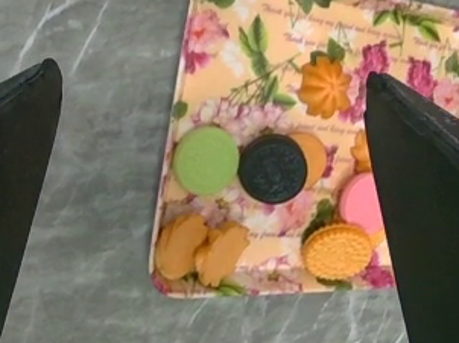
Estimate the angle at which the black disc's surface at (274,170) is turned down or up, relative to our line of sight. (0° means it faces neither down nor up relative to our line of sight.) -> Down by 18°.
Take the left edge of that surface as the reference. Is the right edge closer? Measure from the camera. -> No.
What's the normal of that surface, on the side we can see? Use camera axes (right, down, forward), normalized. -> (0.17, 0.30, -0.94)
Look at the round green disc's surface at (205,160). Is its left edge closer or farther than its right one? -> Closer.
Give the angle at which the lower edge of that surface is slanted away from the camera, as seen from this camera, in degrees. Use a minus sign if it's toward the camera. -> 14
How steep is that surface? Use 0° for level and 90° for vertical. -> 3°.
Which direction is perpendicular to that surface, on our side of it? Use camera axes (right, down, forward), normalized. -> (0.38, 0.24, -0.89)
